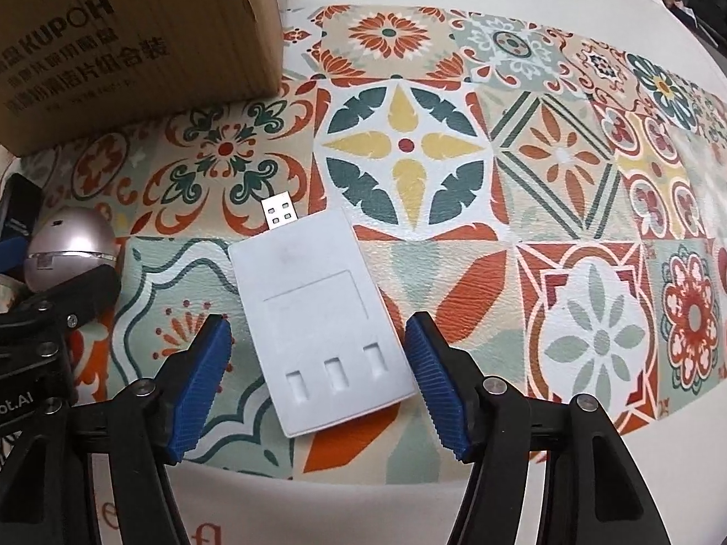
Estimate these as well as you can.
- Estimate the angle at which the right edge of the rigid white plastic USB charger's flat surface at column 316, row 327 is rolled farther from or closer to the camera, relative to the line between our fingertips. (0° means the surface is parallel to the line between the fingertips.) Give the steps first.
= Normal (right, down, forward): (0.01, -0.24, -0.97)
Line between the fingertips: (0.99, -0.01, 0.14)
Result: 7 degrees closer to the camera
